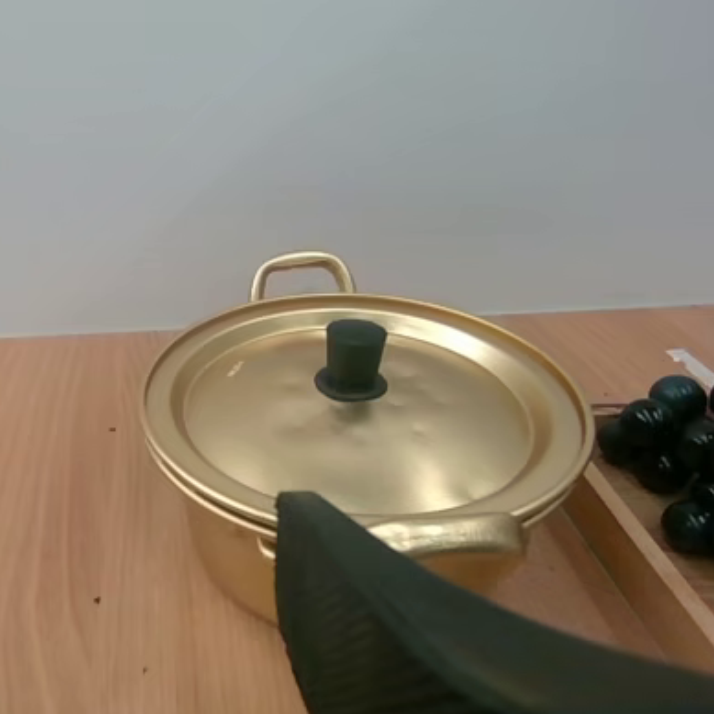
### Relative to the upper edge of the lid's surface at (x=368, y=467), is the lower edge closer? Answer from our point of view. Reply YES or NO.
YES

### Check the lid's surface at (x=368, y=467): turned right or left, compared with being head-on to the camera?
right

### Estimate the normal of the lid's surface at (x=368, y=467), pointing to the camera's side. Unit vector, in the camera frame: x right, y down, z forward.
(0.08, -0.86, -0.50)

